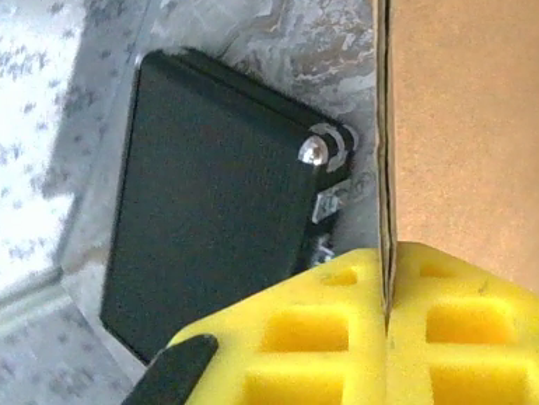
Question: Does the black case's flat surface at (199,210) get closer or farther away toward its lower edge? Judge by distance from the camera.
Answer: farther away

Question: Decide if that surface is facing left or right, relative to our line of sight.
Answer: left

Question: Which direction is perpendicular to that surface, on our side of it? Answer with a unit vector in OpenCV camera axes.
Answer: (-0.64, 0.31, -0.70)

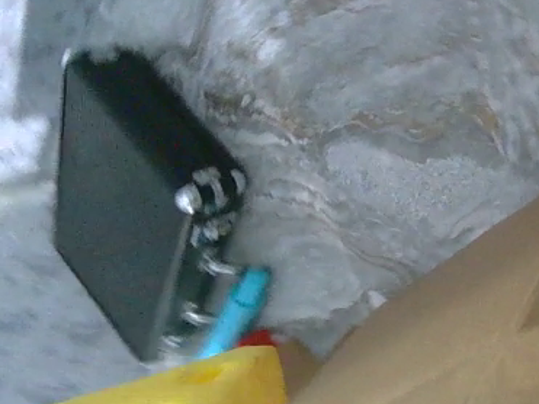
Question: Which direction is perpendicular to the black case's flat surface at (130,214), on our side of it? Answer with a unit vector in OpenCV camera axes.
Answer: (-0.76, 0.35, -0.55)

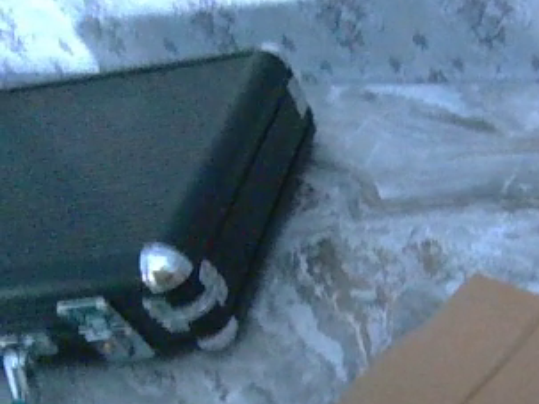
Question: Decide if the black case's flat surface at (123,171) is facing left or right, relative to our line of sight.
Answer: left

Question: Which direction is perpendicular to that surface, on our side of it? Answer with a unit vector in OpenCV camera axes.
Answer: (-0.43, -0.75, -0.51)

